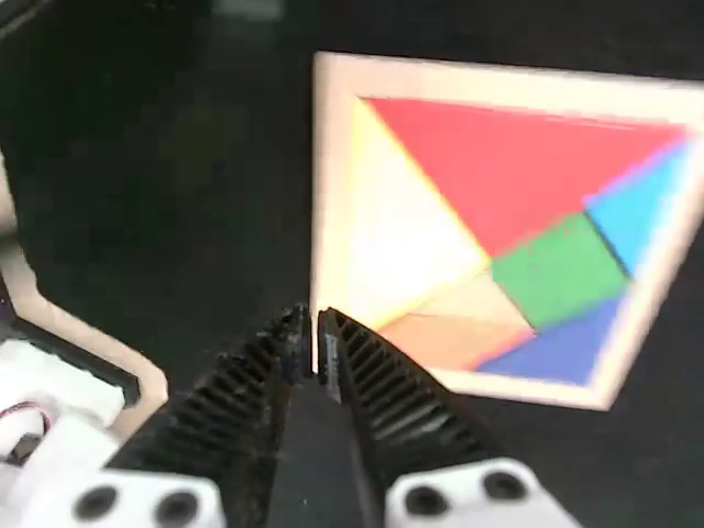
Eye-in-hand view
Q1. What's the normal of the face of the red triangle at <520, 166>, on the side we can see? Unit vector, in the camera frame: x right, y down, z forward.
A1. (-0.02, 0.55, -0.84)

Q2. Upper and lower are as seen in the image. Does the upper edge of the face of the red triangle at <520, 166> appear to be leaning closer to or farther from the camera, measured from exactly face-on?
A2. Closer.

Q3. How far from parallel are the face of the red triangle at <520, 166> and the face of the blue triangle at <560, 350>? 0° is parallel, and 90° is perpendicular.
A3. 2 degrees.

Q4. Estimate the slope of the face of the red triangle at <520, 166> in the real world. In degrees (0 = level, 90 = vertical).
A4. 2 degrees.

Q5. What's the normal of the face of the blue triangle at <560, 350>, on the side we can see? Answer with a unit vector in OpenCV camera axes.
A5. (-0.03, 0.52, -0.85)

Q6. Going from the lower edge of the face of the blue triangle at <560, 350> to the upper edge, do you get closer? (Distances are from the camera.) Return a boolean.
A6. True

